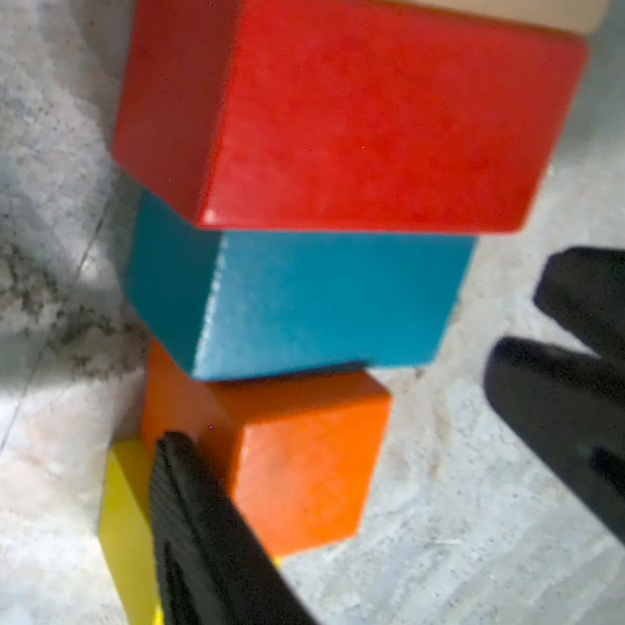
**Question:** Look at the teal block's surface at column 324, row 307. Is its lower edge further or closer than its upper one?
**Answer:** further

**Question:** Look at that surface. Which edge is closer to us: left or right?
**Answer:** left

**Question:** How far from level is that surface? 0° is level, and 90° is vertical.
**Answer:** 1°

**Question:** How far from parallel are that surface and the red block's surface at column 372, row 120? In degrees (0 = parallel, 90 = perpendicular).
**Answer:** 1°

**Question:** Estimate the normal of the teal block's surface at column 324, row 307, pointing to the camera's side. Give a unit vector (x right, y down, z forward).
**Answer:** (0.61, 0.49, -0.62)

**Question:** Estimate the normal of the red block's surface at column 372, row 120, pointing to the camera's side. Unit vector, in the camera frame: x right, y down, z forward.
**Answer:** (0.61, 0.48, -0.63)

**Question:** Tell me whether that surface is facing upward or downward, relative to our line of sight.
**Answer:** down

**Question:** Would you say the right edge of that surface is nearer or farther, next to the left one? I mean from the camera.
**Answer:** farther

